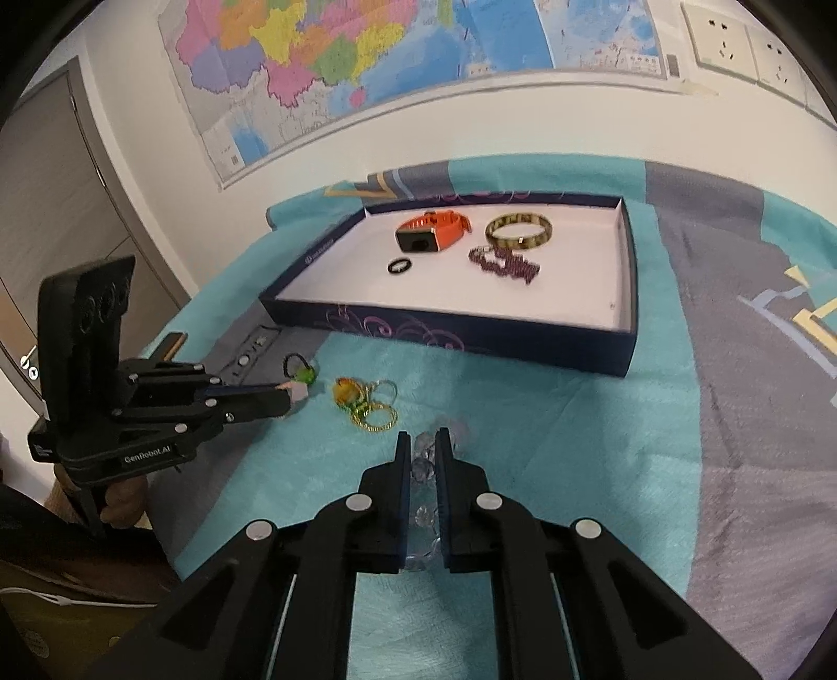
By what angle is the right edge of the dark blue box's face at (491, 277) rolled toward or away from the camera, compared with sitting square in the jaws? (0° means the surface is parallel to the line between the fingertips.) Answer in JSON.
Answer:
{"direction": "toward", "degrees": 17}
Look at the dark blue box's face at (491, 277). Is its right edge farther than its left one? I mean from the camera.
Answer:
Nope.
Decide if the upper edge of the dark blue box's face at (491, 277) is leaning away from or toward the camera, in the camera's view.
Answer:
Away.
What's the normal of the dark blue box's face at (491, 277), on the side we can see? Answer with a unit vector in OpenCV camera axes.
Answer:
(-0.29, -0.69, -0.66)
